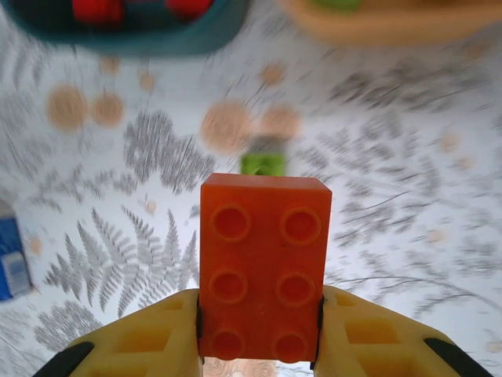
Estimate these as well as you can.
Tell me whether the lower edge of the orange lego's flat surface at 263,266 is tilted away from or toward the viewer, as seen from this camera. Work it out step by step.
Normal (right, down, forward): x=-0.03, y=0.18, z=-0.98
Result: away from the viewer
